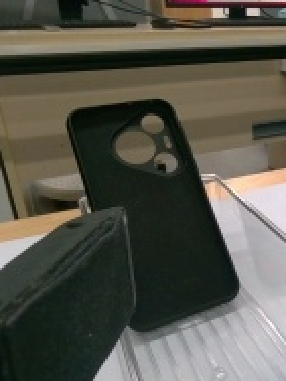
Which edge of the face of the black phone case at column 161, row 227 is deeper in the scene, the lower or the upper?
the upper edge
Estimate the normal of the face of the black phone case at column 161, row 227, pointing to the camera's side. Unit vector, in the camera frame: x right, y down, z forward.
[0.06, -0.41, -0.91]
